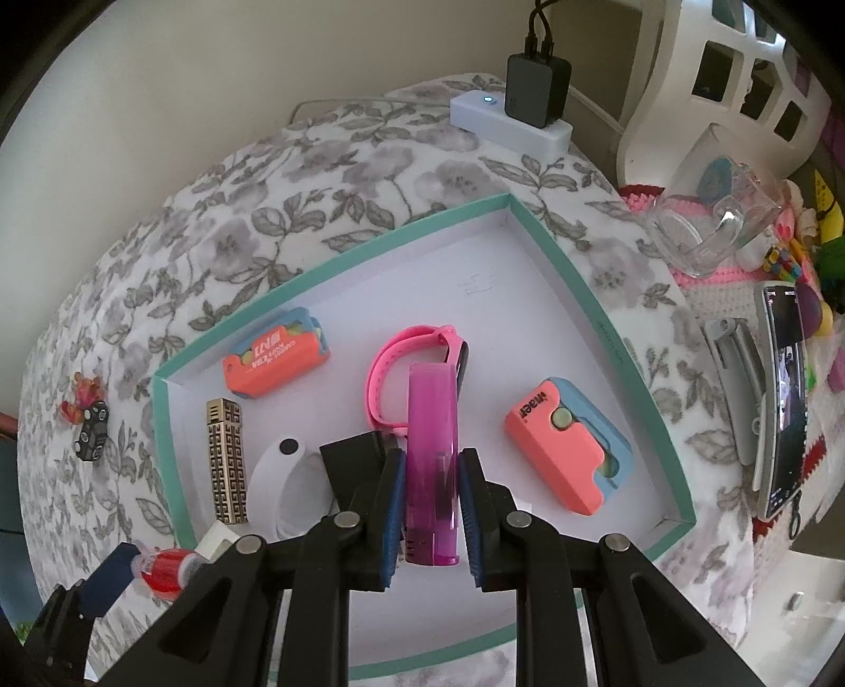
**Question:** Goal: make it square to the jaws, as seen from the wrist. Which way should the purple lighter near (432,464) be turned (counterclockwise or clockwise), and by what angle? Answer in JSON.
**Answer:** {"turn": "CCW", "degrees": 1}

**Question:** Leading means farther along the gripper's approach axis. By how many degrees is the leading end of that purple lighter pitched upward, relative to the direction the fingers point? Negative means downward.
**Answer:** 56

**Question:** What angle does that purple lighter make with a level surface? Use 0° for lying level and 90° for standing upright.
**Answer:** 2°

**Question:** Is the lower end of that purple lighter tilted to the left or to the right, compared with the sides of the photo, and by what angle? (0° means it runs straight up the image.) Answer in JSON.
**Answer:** {"direction": "left", "degrees": 1}

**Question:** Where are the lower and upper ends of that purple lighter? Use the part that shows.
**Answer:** (431,565) and (434,362)

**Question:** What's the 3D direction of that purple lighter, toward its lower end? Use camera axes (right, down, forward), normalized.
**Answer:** x=-0.02, y=0.91, z=-0.41

